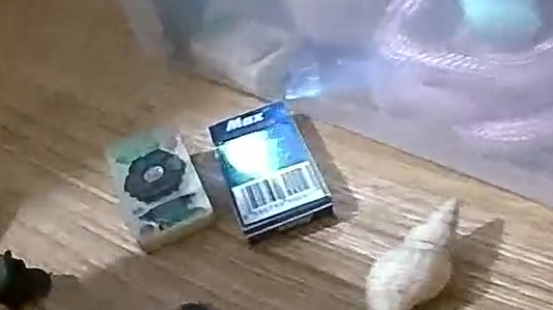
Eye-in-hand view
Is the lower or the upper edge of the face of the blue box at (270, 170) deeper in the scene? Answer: The upper edge
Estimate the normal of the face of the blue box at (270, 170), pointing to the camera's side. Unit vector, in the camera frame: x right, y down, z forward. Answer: (-0.18, -0.69, -0.70)
